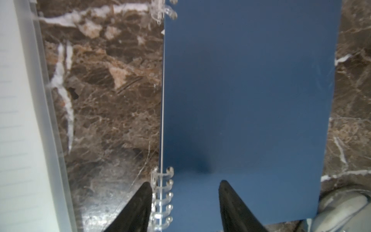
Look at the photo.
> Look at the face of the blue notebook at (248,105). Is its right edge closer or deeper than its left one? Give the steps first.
Normal (right, down, forward): x=0.18, y=0.09, z=-0.98
Result: deeper
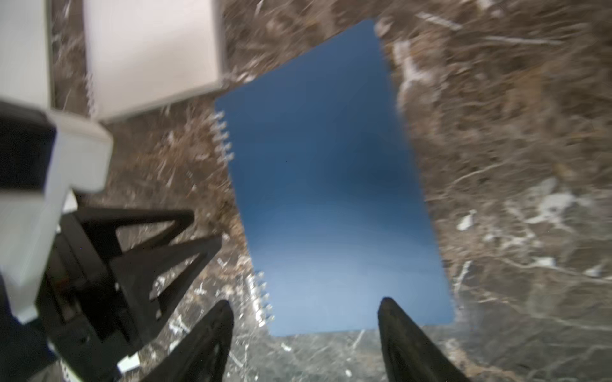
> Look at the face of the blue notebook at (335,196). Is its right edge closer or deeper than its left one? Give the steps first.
Normal (right, down, forward): x=-0.31, y=0.05, z=-0.95
Result: closer
